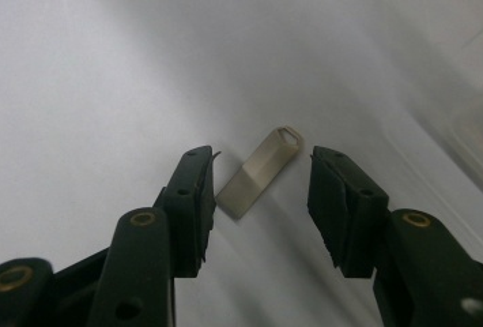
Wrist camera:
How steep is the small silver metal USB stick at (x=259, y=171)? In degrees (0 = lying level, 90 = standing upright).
4 degrees.
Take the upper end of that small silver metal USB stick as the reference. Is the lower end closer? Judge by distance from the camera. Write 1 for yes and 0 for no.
1
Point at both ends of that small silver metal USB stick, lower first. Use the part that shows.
(x=225, y=211) and (x=294, y=130)
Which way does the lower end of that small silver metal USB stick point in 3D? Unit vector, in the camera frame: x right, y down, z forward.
[-0.65, 0.74, -0.15]
